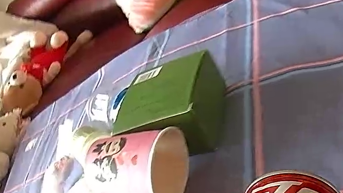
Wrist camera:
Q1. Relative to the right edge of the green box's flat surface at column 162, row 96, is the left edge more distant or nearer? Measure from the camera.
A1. More distant

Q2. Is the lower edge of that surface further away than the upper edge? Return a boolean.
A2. False

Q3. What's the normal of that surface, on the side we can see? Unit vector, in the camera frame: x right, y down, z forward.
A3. (-0.52, -0.66, -0.54)

